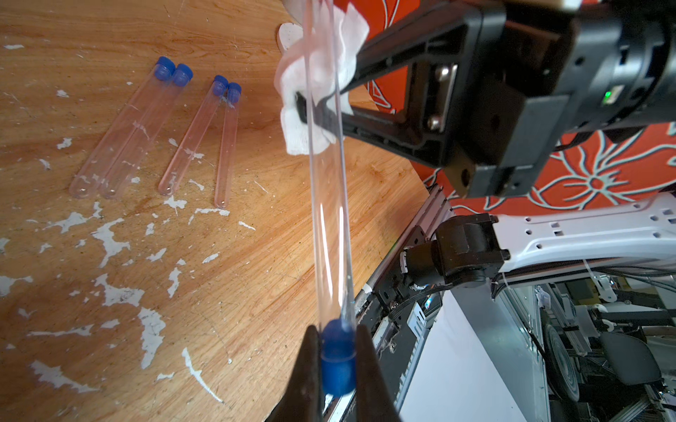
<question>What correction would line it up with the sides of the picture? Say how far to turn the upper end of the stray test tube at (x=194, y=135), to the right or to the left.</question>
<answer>Turn it left by 27°.</answer>
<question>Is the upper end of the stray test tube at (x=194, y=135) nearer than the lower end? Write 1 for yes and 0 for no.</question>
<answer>0</answer>
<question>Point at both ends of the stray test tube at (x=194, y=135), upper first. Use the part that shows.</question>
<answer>(x=224, y=77) and (x=163, y=194)</answer>
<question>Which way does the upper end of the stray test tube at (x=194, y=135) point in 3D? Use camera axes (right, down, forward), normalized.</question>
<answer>(0.06, -0.85, 0.52)</answer>
